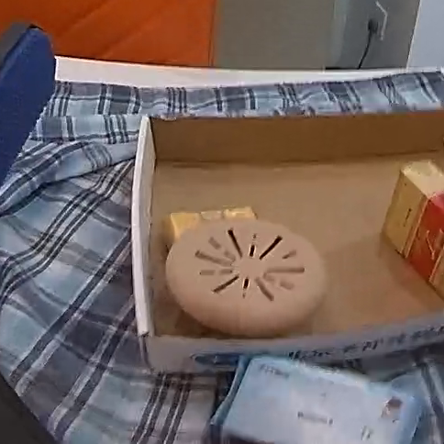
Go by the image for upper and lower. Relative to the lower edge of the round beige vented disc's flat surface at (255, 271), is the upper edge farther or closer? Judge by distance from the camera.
farther
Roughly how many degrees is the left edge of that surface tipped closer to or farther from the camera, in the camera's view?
closer by 8°
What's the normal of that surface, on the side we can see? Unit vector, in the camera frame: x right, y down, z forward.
(0.08, -0.71, -0.70)
